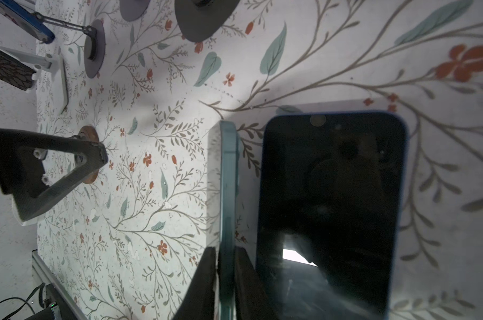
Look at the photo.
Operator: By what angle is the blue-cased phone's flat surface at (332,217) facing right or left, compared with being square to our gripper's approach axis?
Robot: 36° left.
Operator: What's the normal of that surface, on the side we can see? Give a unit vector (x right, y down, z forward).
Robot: x=-0.47, y=0.05, z=-0.88
